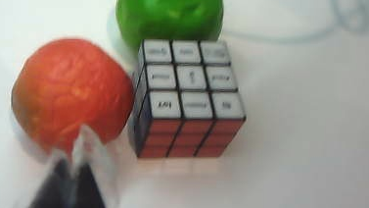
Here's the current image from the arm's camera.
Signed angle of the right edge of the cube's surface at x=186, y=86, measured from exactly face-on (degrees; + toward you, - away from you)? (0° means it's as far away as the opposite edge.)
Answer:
-16
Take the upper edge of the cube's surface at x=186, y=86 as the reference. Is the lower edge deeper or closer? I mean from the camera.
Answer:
Closer.
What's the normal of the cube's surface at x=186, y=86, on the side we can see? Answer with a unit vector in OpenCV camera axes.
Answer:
[0.24, -0.48, -0.85]
